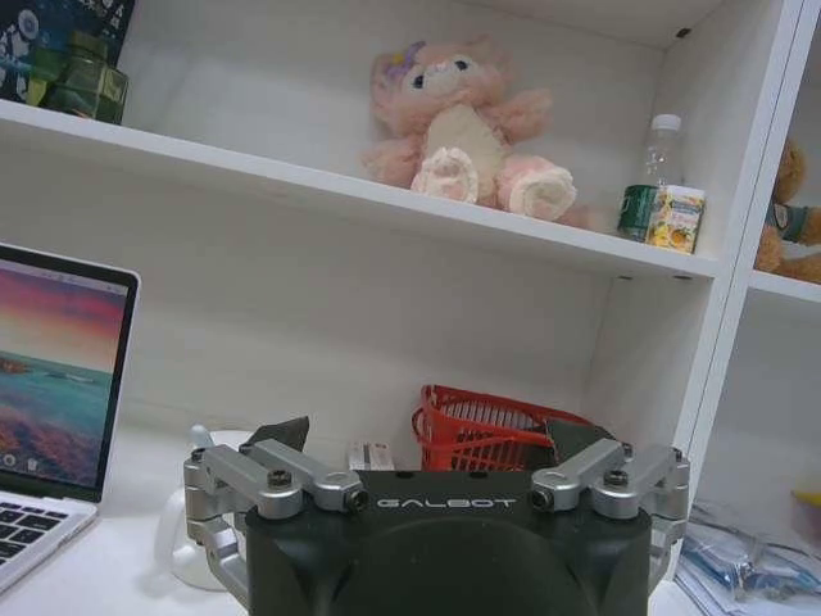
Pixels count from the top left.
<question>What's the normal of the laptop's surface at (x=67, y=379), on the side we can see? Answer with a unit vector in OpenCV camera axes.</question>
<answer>(0.03, 0.07, -1.00)</answer>
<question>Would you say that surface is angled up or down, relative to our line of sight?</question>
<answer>Down</answer>
